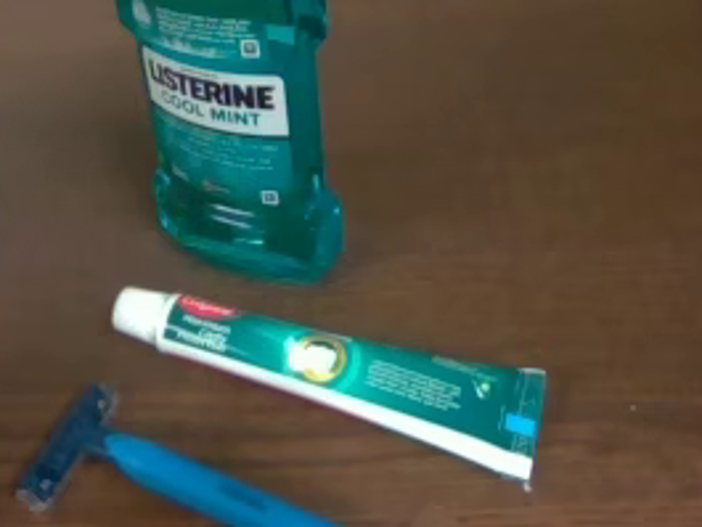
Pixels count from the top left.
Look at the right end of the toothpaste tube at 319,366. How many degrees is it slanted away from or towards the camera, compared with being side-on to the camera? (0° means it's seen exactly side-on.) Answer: 13° towards the camera
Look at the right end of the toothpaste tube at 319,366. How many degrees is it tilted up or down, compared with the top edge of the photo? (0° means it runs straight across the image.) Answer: 17° down
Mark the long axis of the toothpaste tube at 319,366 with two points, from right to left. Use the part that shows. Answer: 539,432 and 114,304
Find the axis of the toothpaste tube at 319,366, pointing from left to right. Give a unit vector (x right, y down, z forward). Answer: [0.95, 0.22, -0.21]
